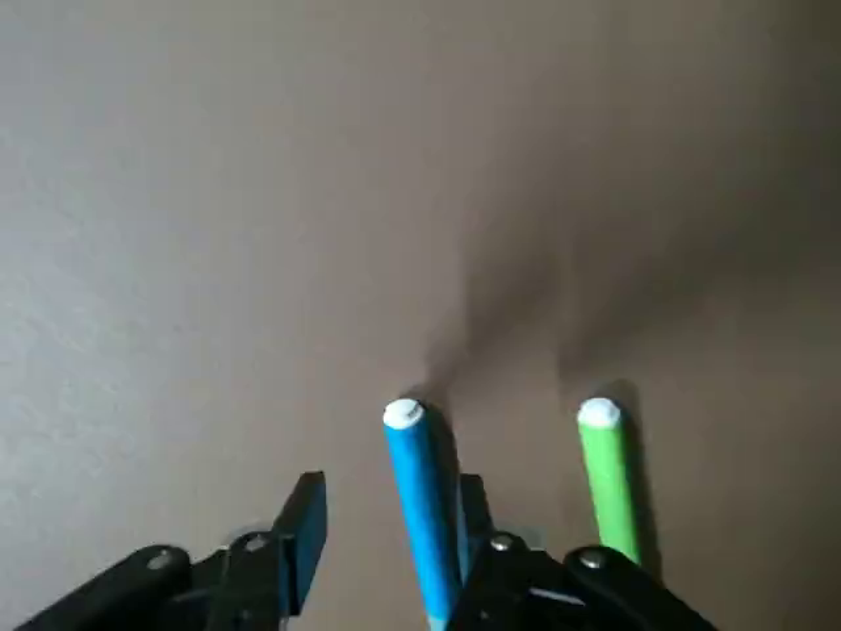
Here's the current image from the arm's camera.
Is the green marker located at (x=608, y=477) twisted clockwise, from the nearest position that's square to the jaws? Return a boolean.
False
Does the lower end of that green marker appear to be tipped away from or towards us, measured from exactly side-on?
Away from us.
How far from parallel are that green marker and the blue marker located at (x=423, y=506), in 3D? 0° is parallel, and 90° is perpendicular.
5 degrees.
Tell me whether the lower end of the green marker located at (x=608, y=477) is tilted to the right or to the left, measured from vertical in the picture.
To the right.
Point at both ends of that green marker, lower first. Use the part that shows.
(x=622, y=563) and (x=596, y=398)
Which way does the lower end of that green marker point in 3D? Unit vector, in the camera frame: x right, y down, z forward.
x=0.25, y=0.92, z=0.30
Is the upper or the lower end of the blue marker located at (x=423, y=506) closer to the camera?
The upper end.
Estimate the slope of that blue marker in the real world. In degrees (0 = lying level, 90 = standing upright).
0 degrees.
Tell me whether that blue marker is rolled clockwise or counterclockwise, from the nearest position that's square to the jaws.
Counterclockwise.
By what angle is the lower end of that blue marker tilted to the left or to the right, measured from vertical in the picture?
11 degrees to the right.
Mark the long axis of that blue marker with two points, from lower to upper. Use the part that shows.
(x=447, y=629) and (x=402, y=399)
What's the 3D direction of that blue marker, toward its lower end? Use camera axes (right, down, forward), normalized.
x=0.16, y=0.94, z=0.30
